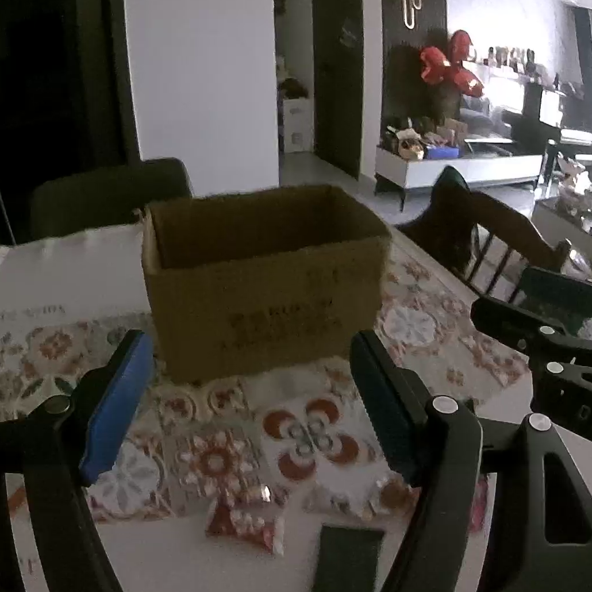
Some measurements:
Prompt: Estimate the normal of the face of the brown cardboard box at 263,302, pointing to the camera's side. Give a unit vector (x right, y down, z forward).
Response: [0.30, 0.62, -0.73]

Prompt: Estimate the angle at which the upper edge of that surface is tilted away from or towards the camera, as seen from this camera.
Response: towards by 40 degrees

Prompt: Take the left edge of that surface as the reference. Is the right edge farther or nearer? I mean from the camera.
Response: farther

